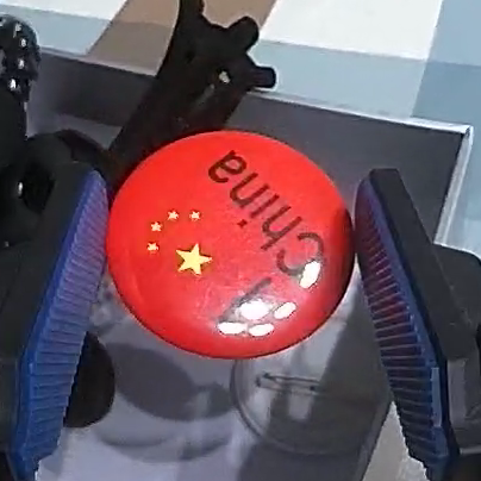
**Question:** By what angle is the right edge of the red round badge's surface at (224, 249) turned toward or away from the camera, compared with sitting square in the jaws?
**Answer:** 1° away from the camera

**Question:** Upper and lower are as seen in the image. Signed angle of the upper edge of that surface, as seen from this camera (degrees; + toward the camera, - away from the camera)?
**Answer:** -20

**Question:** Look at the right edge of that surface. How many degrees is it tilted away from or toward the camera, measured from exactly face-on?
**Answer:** 1° away from the camera

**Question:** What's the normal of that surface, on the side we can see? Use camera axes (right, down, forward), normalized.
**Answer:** x=0.03, y=-0.35, z=-0.94

